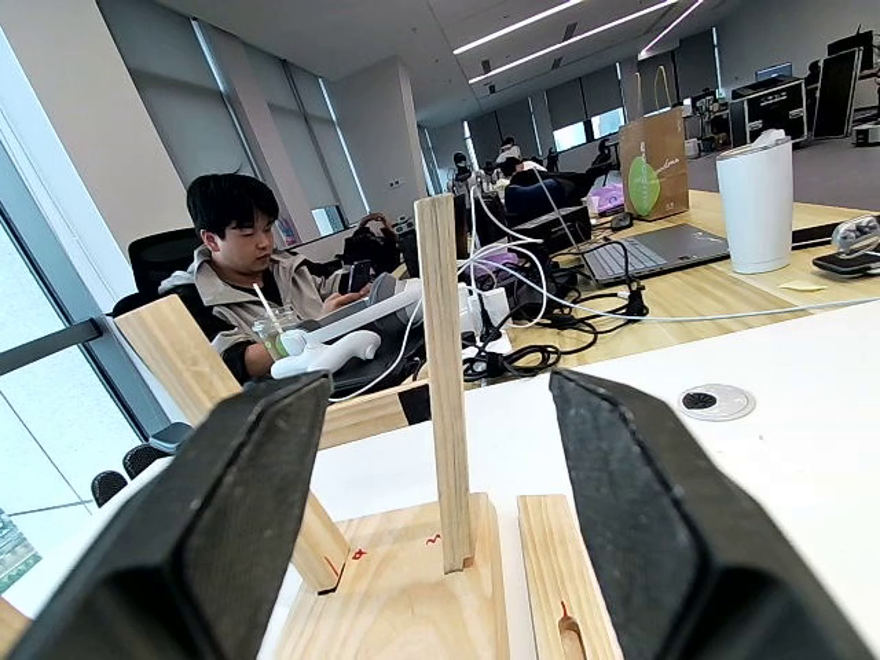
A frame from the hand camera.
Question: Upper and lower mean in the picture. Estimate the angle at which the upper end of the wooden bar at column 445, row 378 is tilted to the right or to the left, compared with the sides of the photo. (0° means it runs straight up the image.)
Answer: 4 deg left

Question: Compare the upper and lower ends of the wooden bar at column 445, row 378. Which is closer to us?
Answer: upper

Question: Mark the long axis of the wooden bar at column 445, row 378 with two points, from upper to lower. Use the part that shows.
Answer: column 433, row 195 and column 459, row 571

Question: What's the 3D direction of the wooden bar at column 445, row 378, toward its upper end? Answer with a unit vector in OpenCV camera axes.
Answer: [-0.07, -0.98, -0.19]

